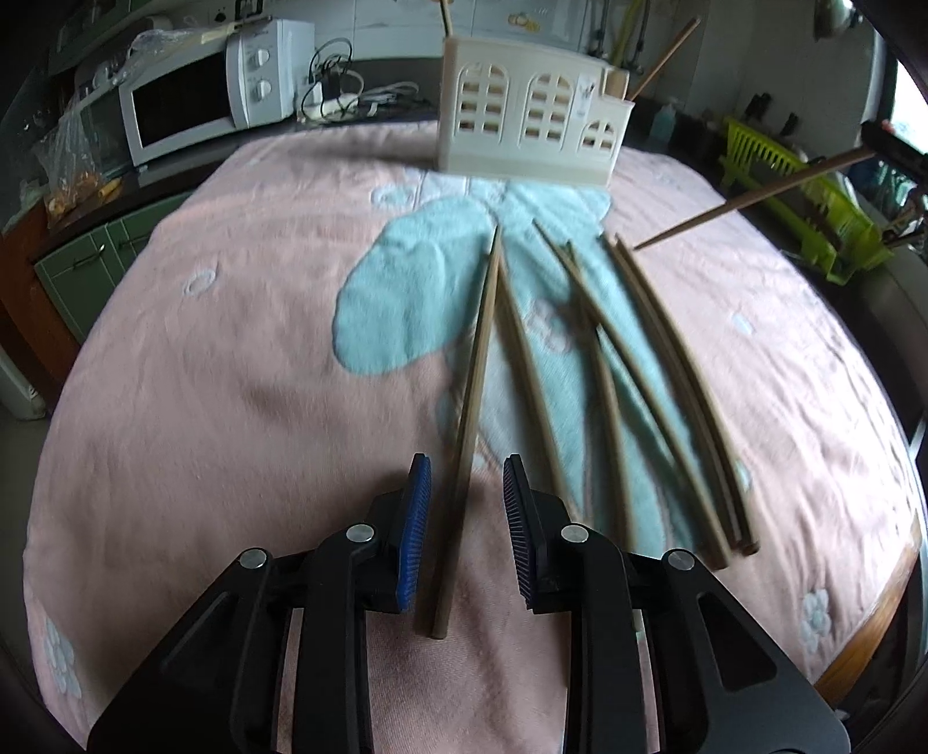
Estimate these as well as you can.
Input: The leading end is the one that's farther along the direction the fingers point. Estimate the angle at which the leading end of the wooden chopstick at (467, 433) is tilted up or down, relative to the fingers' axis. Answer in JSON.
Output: {"direction": "up", "degrees": 37}
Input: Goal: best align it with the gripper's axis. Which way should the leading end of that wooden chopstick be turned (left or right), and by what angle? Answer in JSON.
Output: {"turn": "left", "degrees": 10}
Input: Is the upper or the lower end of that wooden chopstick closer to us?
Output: The lower end.
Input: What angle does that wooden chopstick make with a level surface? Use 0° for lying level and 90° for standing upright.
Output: 0 degrees.
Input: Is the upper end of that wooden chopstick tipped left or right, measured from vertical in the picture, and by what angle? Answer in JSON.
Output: {"direction": "right", "degrees": 9}
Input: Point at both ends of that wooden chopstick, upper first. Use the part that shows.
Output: (498, 225) and (435, 638)
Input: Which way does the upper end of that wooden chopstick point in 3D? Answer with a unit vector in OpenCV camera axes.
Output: x=0.14, y=-0.79, z=0.60
